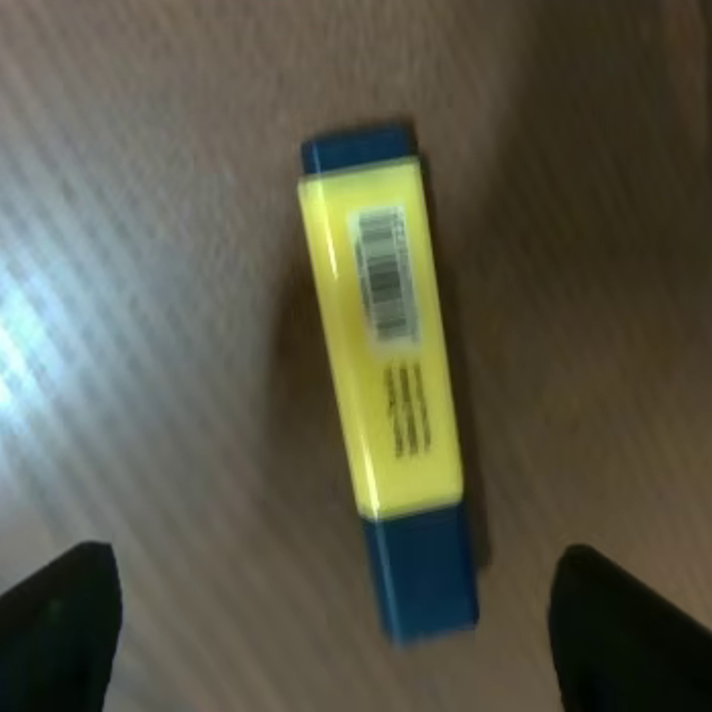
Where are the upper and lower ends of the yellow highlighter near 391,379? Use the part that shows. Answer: 352,130 and 431,638
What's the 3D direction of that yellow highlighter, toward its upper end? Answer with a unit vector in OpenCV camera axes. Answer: (-0.16, -0.96, -0.24)
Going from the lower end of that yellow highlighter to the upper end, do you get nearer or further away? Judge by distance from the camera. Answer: Nearer.
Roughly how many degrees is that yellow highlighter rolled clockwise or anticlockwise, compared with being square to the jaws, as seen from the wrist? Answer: Anticlockwise by 10°.
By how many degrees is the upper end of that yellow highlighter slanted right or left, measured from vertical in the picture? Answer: Left by 9°.
